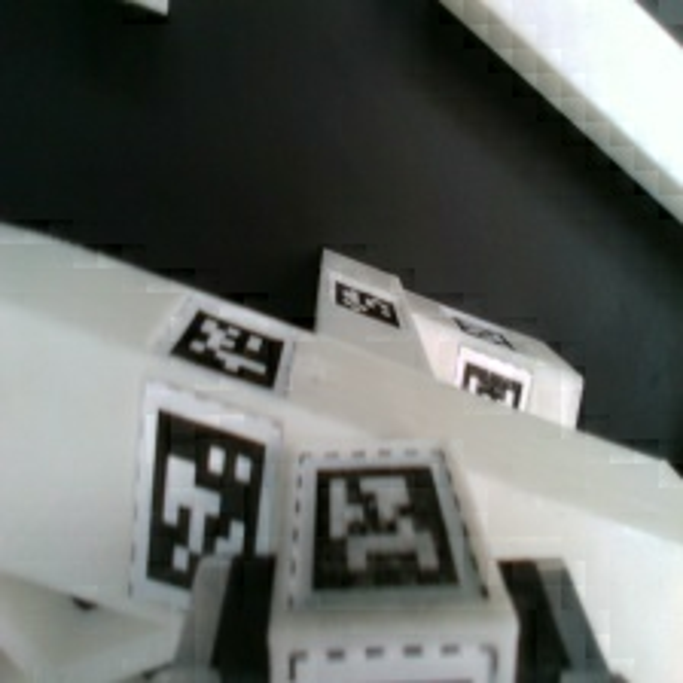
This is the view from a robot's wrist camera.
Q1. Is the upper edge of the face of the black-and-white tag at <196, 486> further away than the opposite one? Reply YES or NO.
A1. NO

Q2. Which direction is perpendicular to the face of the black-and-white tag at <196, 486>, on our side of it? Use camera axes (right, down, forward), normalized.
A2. (-0.06, 0.23, -0.97)

